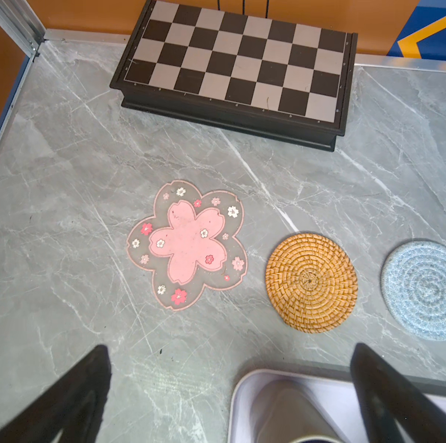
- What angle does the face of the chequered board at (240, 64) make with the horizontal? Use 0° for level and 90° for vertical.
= 0 deg.
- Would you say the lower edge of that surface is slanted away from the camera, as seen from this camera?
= No.
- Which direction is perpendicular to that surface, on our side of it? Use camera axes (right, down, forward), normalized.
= x=-0.07, y=-0.26, z=-0.96
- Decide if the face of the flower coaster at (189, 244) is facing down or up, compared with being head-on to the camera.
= Up.
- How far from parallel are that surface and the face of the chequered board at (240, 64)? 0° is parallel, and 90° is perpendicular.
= 1 deg.
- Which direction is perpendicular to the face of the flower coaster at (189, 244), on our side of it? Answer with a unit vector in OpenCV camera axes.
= x=-0.06, y=-0.27, z=-0.96
